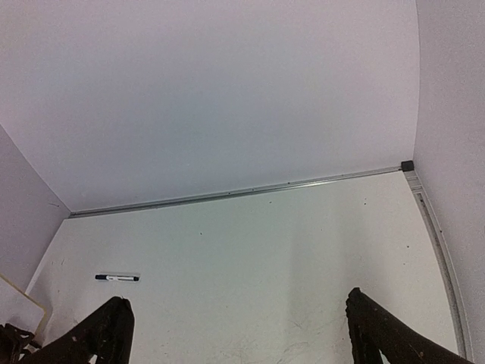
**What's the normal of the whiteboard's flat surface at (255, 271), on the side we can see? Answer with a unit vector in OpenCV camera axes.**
(-0.31, -0.71, -0.63)

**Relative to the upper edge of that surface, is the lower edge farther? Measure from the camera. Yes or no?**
no

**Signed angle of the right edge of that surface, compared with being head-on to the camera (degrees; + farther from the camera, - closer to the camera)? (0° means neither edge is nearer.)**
-18

